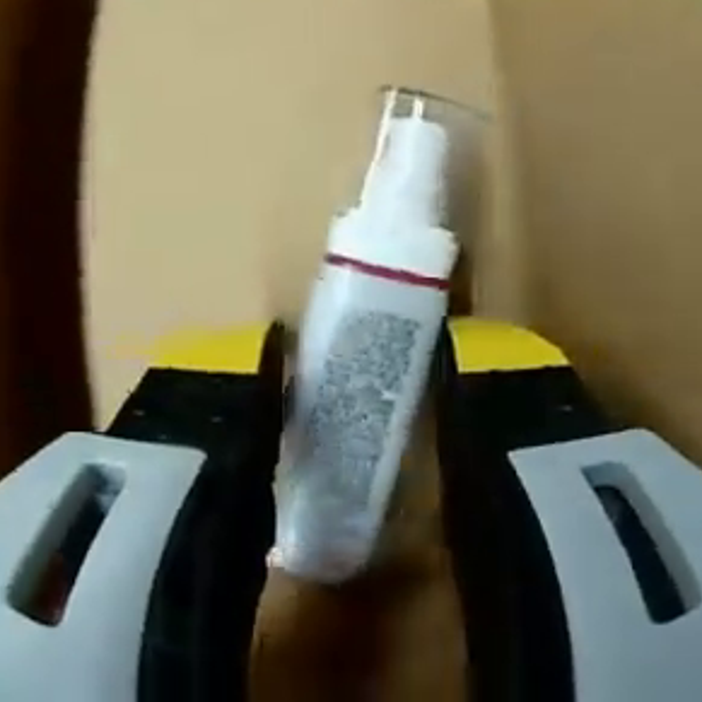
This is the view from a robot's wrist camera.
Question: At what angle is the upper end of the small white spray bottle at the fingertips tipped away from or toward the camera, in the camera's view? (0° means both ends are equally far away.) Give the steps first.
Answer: Ends: upper 422,97; lower 308,581
Axis, lower to upper (right, down, forward): (0.22, -0.97, -0.05)
Result: 2 deg toward the camera

